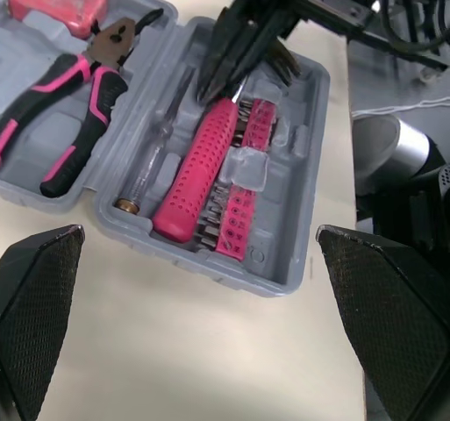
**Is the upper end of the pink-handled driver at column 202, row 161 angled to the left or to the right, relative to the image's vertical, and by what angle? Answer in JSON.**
{"direction": "right", "degrees": 25}

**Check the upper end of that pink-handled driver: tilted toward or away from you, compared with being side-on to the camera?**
Away

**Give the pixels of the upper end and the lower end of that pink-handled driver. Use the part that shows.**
column 240, row 78 and column 167, row 238

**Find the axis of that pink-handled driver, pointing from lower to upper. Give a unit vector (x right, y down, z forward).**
x=0.31, y=-0.81, z=0.50

